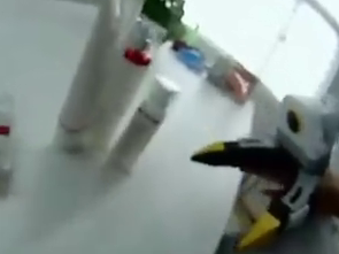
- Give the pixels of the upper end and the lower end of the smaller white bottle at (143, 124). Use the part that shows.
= (169, 80) and (115, 167)
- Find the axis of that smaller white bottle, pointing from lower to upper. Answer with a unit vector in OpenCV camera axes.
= x=0.56, y=-0.76, z=-0.34
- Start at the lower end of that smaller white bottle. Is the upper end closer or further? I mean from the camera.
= Closer
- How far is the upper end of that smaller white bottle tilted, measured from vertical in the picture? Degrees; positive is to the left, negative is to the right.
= -32
